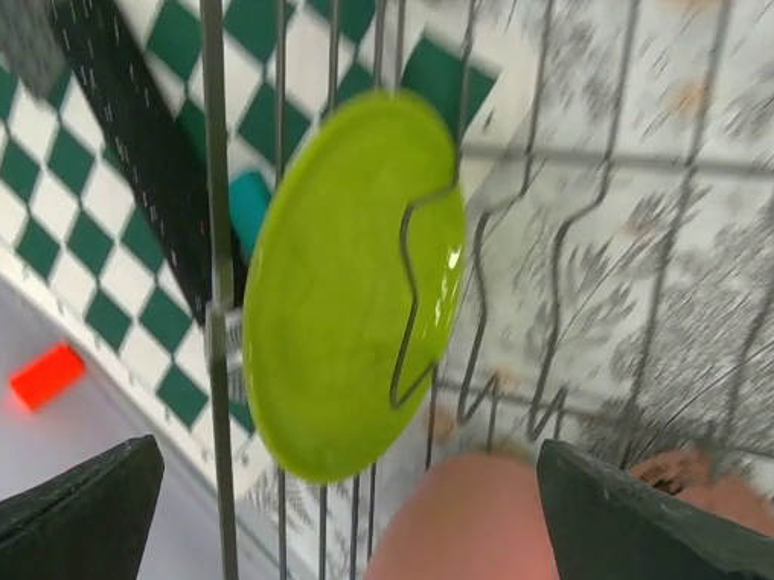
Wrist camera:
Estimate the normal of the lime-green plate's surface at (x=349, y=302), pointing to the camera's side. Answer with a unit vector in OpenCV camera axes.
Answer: x=0.79, y=0.17, z=-0.59
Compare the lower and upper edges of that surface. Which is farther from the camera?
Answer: Lower
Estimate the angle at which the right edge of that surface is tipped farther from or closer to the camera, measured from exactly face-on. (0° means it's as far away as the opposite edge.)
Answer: Farther by 50°
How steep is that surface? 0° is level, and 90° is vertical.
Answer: 77°
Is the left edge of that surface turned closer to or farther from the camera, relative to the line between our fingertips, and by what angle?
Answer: Closer by 49°
